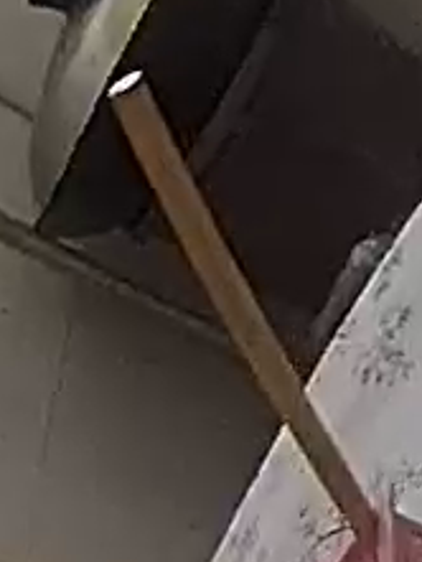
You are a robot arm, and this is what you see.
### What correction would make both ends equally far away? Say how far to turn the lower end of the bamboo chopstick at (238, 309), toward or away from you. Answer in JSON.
{"turn": "toward", "degrees": 26}

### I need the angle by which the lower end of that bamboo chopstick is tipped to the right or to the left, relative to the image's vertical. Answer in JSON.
{"direction": "right", "degrees": 29}

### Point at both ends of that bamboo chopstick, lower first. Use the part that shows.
(371, 531) and (121, 78)

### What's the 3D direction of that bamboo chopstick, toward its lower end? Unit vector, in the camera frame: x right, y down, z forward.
[0.48, 0.78, 0.41]

